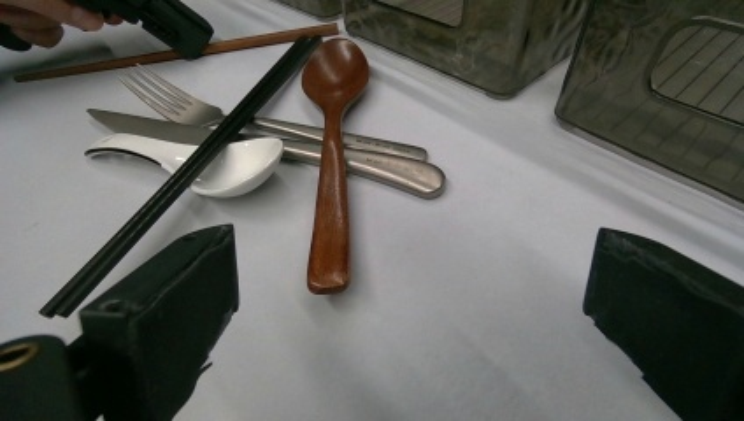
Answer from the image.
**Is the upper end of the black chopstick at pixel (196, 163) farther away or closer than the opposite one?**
Farther away

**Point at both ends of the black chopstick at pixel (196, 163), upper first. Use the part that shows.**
(317, 35) and (50, 318)

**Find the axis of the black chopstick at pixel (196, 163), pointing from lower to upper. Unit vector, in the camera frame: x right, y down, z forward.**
x=0.29, y=-0.70, z=0.65

